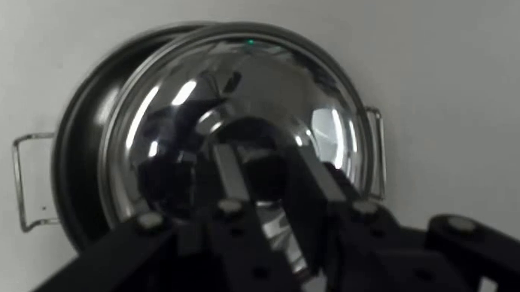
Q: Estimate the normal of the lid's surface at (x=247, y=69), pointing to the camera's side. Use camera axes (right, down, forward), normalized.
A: x=0.27, y=0.05, z=-0.96
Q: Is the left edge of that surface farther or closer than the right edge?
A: Closer.
